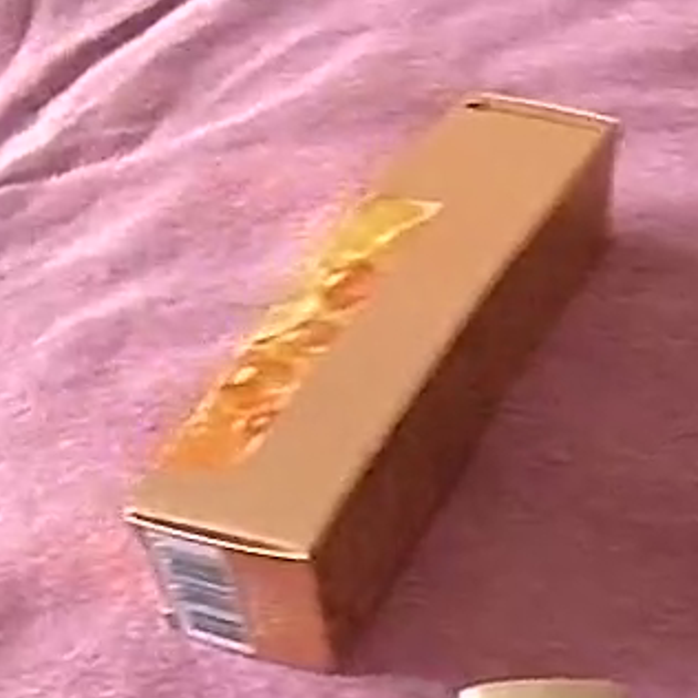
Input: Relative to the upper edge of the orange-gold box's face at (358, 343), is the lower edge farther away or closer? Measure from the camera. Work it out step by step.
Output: Normal (right, down, forward): [-0.11, -0.70, -0.71]
Result: Closer
